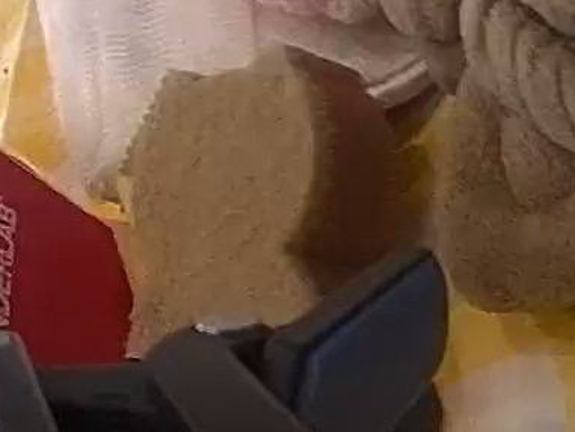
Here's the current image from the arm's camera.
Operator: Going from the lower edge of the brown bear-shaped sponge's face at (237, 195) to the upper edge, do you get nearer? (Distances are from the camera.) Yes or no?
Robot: no
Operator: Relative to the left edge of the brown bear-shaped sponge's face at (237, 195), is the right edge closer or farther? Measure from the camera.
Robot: closer
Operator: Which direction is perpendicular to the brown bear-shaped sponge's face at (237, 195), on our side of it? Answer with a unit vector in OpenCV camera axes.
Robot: [-0.52, -0.26, -0.81]
